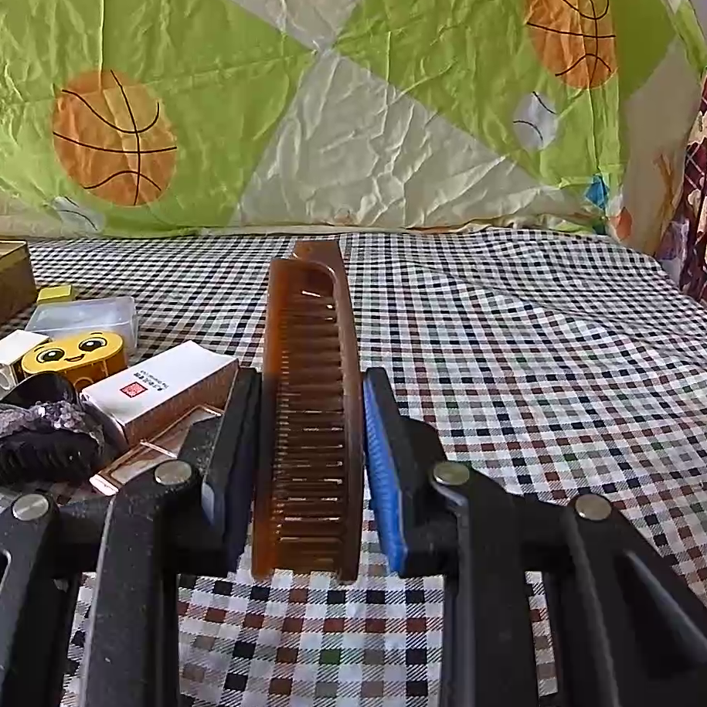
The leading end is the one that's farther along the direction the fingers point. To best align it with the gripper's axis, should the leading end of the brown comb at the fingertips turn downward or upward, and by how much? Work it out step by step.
Ends: upper (308, 240); lower (311, 581)
Axis, lower to upper (right, down, forward): [-0.06, -0.88, 0.48]
Fingers: [-0.09, -0.44, 0.89]
Result: Turn it down by 35°.
